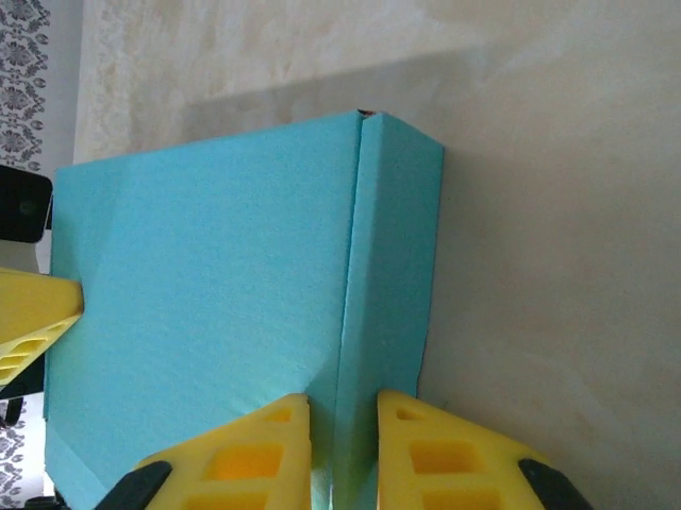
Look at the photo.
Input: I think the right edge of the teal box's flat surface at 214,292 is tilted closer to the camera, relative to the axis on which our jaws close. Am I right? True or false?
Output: True.
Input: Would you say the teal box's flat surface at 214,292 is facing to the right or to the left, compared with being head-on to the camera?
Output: Left.
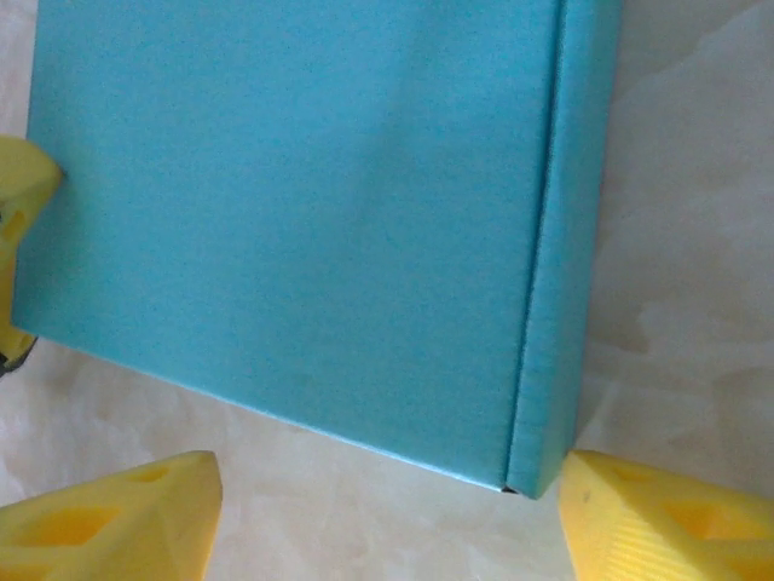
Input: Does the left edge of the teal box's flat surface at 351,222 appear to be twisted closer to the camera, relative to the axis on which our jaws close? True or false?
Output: False.
